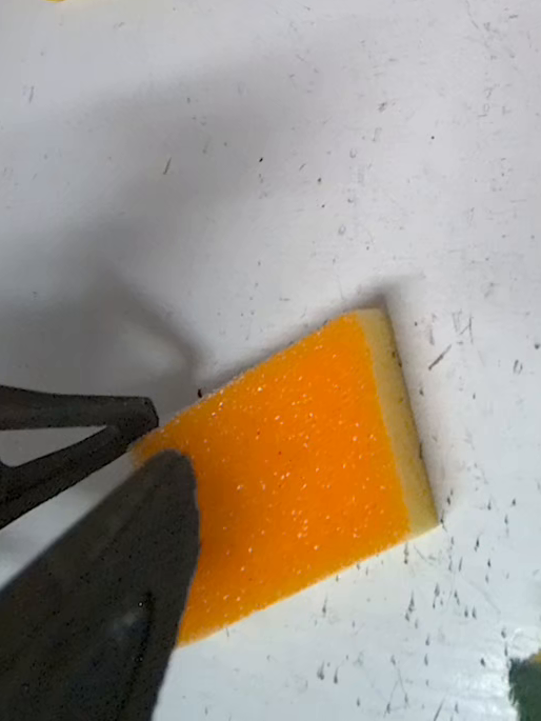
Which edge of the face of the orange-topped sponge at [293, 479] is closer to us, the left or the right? The right edge.
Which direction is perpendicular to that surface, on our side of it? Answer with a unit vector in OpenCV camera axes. x=-0.75, y=-0.02, z=-0.66
